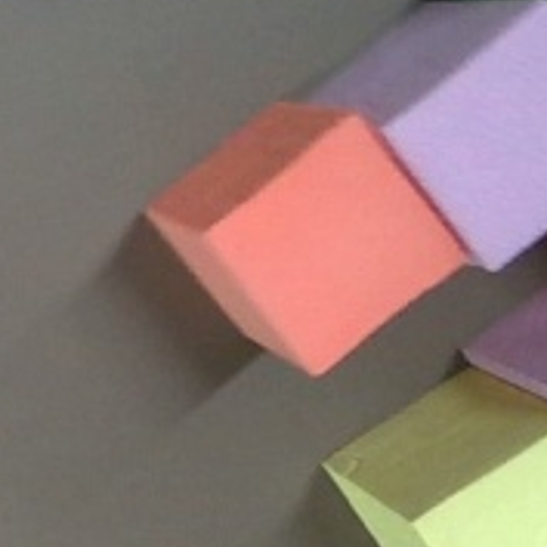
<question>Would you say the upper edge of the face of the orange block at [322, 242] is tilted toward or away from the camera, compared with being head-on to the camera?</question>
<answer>Toward.</answer>
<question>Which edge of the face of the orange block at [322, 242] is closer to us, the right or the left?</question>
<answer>Left.</answer>
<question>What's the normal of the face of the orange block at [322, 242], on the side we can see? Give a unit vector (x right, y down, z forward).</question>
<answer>x=0.39, y=0.19, z=-0.90</answer>
